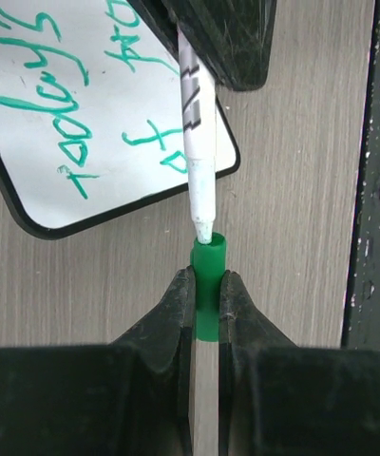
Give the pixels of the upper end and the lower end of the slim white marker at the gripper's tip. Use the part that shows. x=192, y=30 and x=205, y=243
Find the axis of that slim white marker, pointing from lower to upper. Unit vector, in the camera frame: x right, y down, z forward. x=-0.07, y=-0.92, z=-0.40
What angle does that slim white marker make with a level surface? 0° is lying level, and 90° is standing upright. 21°
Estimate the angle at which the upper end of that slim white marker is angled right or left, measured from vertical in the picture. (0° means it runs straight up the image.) 4° left
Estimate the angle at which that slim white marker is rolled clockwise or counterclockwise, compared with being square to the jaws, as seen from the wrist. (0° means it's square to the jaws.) 3° counterclockwise
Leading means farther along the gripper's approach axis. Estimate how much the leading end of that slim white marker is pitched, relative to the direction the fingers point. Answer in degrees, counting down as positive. -64
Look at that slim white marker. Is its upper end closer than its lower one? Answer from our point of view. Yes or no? yes
